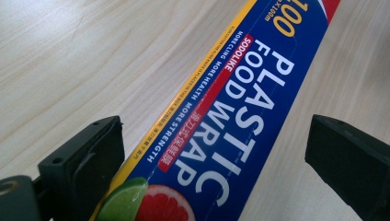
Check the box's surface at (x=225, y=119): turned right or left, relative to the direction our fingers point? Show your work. Normal (right, down, forward): (0.16, -0.31, -0.94)
Fingers: (0.00, -0.30, 0.95)
Result: right
